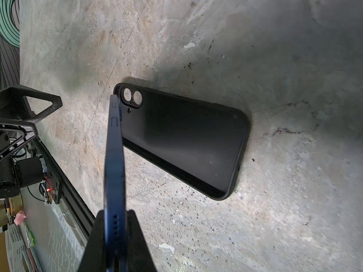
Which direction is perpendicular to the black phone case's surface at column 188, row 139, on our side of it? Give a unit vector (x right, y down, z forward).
[-0.52, 0.19, -0.83]

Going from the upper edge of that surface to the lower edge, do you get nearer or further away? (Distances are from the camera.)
Further away.

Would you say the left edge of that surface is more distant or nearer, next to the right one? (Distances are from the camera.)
More distant.

